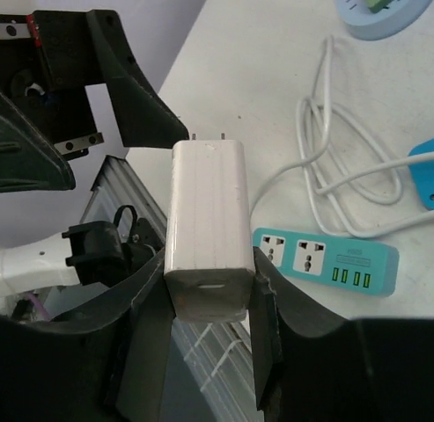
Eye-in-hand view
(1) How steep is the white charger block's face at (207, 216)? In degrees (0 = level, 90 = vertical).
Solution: 46 degrees.
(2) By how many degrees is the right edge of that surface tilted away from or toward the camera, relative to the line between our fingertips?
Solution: 1 degree toward the camera.
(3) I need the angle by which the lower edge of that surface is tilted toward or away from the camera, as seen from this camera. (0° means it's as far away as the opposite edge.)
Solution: 33 degrees toward the camera.
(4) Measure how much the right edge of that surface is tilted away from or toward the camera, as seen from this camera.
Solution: 5 degrees toward the camera.
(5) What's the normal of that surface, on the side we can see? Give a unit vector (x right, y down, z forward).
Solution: (-0.04, -0.56, -0.83)
